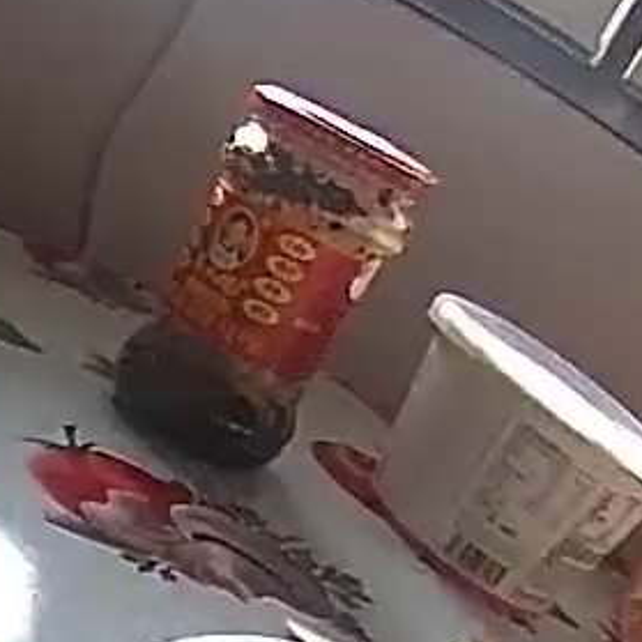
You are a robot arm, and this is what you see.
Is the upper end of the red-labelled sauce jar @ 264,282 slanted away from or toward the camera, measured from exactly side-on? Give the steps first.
Ends: upper 353,121; lower 173,445
Axis, lower to upper (right, down, forward): (0.50, -0.84, -0.20)
Result: toward
